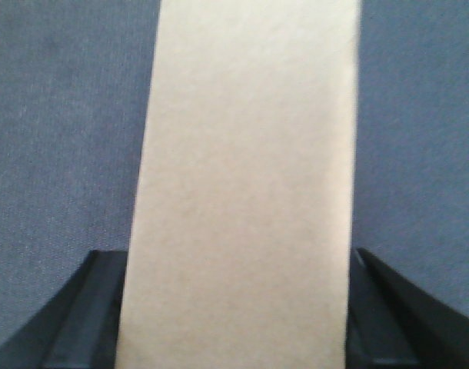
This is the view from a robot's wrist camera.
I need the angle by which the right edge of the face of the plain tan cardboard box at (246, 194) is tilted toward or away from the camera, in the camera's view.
2° toward.

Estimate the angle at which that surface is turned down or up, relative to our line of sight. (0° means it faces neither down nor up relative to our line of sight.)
7° up.

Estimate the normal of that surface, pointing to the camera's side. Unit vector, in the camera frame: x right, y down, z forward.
(-0.07, -0.14, -0.99)

